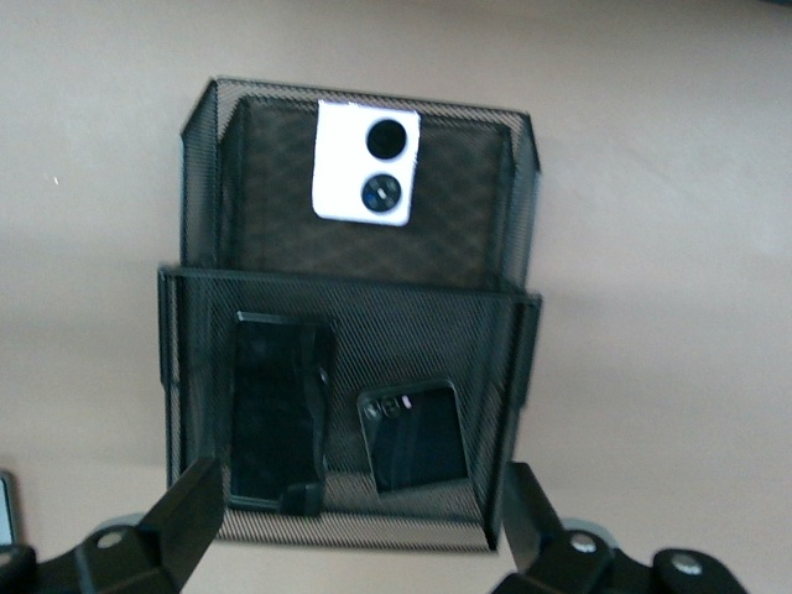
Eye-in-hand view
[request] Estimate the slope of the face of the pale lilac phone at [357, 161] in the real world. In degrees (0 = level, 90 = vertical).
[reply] 0 deg
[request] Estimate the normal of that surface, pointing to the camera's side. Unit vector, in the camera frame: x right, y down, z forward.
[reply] [0.05, 0.21, -0.98]
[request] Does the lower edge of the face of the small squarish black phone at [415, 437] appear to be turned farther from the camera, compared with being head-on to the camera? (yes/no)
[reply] yes
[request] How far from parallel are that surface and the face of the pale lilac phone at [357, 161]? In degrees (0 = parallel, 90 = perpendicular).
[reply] 3 deg
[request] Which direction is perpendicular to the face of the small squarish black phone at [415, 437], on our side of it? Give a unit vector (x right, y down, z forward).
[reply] [0.02, 0.19, -0.98]
